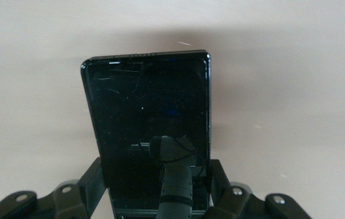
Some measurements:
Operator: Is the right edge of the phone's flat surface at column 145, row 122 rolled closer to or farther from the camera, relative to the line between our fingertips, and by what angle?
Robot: Closer by 3 degrees
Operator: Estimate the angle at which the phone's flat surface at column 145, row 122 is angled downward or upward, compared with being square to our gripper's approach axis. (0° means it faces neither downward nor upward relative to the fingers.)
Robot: Down by 13 degrees
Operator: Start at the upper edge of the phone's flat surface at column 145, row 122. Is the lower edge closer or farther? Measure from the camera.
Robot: Farther
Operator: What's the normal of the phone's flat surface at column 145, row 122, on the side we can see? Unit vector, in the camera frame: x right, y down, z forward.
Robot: [-0.04, 0.41, -0.91]
